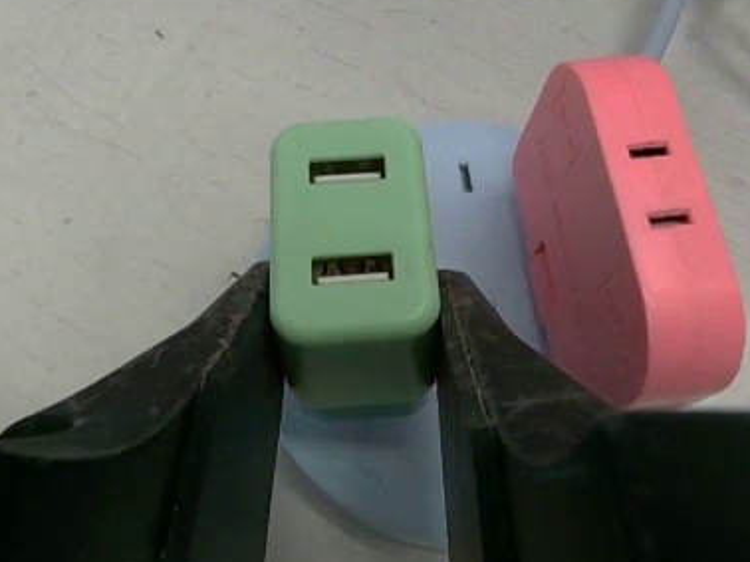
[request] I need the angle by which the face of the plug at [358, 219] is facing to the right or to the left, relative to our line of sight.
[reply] 3° left
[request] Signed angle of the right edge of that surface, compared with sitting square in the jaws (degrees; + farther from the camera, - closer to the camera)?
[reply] 0
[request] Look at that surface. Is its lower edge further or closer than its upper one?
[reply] closer
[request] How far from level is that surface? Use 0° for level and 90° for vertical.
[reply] 3°
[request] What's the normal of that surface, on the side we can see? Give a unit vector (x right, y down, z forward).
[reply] [-0.03, -0.39, -0.92]
